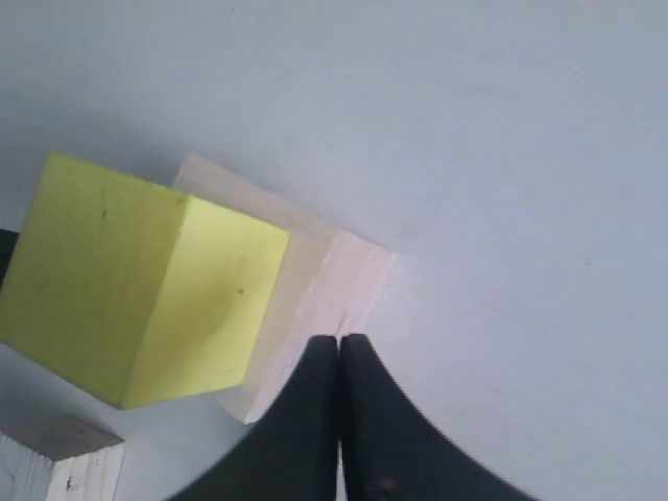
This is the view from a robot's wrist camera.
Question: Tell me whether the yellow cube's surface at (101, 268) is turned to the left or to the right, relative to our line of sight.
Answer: Left

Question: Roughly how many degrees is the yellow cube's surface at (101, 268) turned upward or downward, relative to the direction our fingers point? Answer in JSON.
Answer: {"direction": "up", "degrees": 29}

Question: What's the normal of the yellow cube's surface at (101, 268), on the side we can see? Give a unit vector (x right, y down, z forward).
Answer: x=-0.38, y=-0.11, z=-0.92

